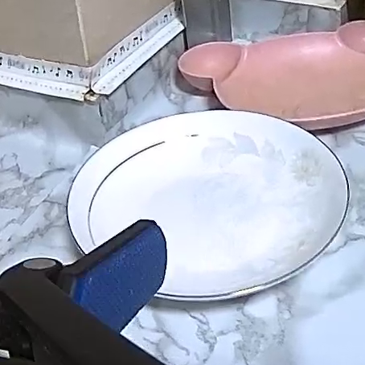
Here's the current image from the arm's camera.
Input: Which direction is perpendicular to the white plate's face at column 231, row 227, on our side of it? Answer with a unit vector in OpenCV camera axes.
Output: x=-0.15, y=-0.76, z=-0.63
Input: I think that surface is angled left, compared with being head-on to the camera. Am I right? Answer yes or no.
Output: yes
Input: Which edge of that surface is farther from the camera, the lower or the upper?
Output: the upper edge
